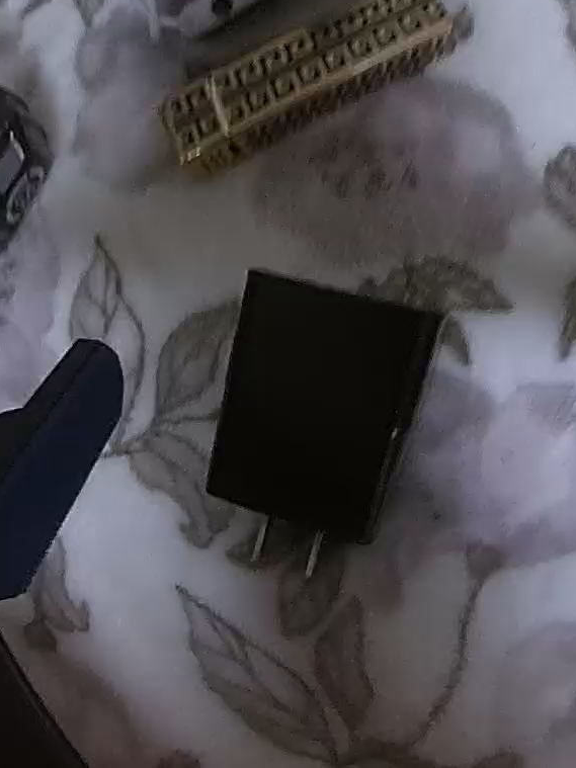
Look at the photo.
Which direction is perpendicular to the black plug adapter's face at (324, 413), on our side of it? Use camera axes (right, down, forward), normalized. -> [-0.31, 0.07, -0.95]
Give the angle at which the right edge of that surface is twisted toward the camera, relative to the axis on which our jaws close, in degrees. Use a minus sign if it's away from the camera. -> 11
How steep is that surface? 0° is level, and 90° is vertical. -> 5 degrees
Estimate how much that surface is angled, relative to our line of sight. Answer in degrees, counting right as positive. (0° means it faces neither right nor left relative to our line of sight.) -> -15
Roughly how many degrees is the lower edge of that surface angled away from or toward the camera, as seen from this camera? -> Away by 7 degrees
